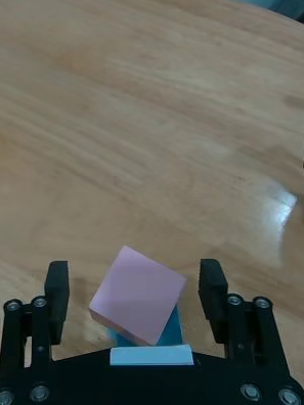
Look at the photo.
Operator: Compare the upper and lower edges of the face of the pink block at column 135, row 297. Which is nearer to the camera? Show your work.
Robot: Normal (right, down, forward): (0.09, -0.40, -0.91)
Result: The lower edge.
